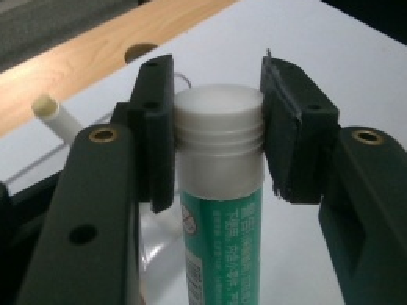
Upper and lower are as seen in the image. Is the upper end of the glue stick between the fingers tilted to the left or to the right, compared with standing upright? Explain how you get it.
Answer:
Ends: upper 216,85; lower 223,304
Axis, lower to upper (right, down, forward): x=-0.04, y=-0.96, z=-0.26
Up: x=0.04, y=-0.58, z=-0.82
Result: Left
